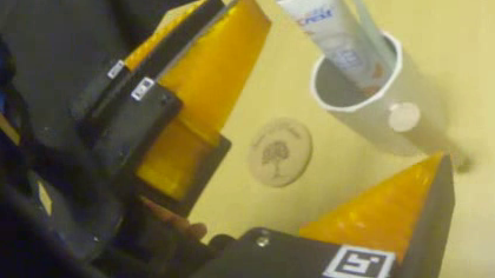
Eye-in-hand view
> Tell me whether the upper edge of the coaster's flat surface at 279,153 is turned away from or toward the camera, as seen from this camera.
away
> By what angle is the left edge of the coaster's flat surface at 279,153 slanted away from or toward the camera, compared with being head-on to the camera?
43 deg away
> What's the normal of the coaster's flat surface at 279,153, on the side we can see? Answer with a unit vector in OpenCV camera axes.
[-0.68, -0.39, -0.62]
